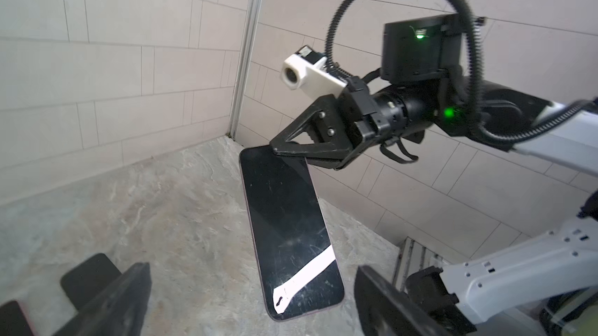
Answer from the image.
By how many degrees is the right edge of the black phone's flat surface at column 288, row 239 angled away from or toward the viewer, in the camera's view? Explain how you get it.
Normal (right, down, forward): x=0.27, y=-0.39, z=-0.88
Result: 14 degrees away
